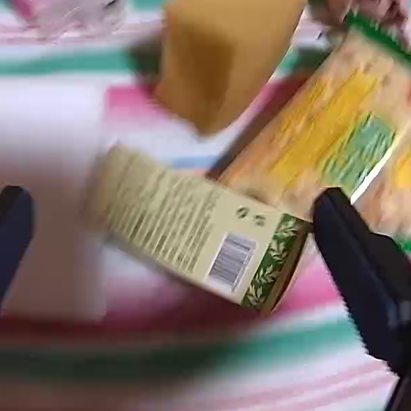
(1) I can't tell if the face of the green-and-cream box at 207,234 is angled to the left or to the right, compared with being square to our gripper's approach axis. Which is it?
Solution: left
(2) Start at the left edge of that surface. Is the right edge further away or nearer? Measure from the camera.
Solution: nearer
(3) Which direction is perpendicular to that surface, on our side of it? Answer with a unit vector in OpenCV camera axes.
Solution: (-0.25, -0.15, -0.96)
